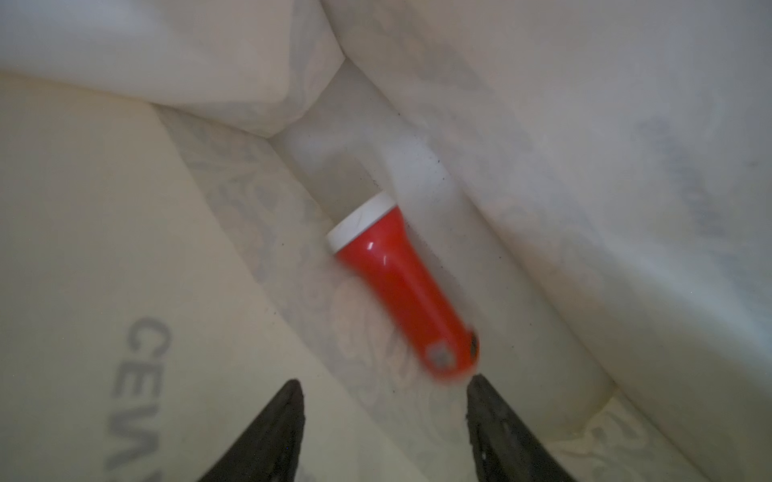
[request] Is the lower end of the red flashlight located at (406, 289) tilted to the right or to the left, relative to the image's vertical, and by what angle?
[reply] Right by 35 degrees
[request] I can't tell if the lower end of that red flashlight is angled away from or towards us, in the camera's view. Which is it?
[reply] Away
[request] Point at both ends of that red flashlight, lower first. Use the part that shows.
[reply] (467, 377) and (352, 212)
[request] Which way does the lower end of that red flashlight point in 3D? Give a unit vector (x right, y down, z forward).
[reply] (0.59, 0.80, 0.16)
